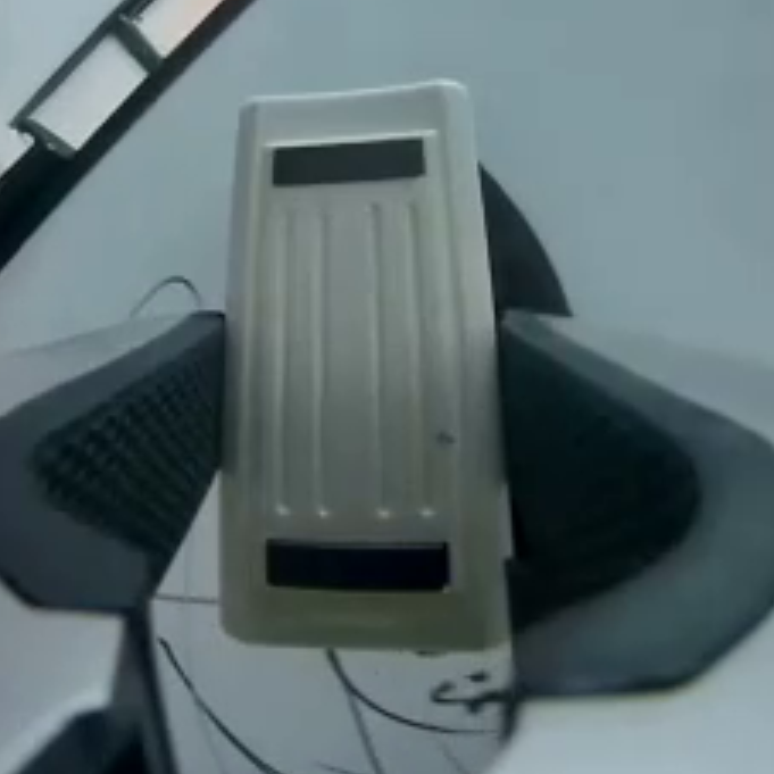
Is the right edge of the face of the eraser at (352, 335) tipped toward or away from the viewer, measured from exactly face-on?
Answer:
Toward the viewer
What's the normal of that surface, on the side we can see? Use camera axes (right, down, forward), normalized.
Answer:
x=-0.12, y=0.15, z=-0.98
